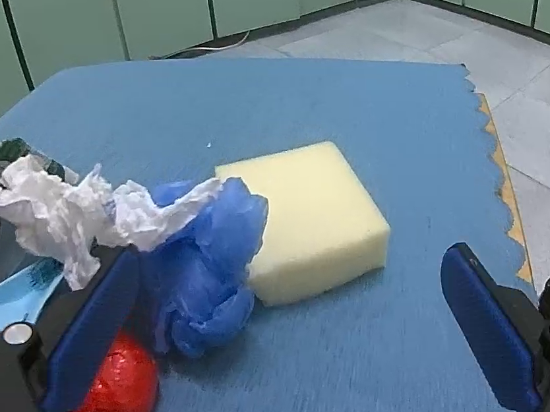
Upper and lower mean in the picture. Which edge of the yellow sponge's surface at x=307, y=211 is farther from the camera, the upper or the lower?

Upper.

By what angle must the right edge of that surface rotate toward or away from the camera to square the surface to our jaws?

Turn it 4° away from the camera.

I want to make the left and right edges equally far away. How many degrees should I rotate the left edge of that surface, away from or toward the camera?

Turn it 4° toward the camera.

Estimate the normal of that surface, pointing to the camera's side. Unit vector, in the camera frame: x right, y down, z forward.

[-0.10, -0.70, -0.71]

